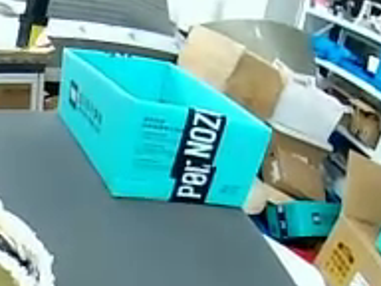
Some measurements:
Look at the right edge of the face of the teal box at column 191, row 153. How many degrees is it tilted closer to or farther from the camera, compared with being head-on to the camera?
29 degrees farther from the camera

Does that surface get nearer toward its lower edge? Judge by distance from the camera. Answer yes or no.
no

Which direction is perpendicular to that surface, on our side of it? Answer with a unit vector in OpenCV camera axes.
(0.44, 0.41, -0.80)

